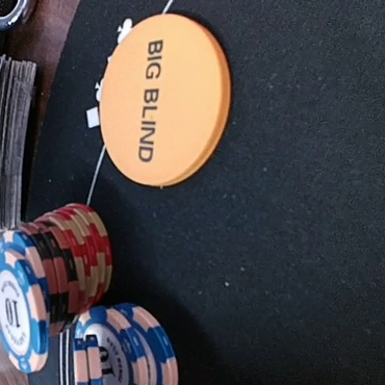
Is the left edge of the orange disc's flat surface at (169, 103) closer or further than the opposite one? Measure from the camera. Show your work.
Normal (right, down, forward): [-0.65, 0.00, -0.76]
Result: Further.
